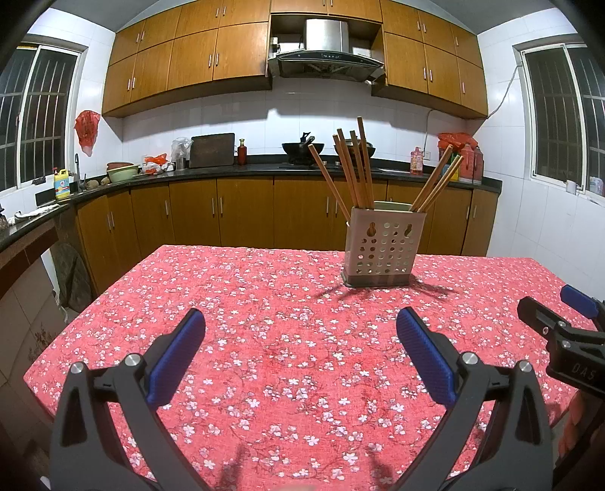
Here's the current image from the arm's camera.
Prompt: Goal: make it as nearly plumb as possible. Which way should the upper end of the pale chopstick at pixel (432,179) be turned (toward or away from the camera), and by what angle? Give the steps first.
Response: Ends: upper (451,145); lower (411,212)
Axis, lower to upper (right, down, forward): (0.39, -0.76, -0.51)
Up: (0.03, -0.93, -0.38)
Result: turn it toward the camera by 2 deg

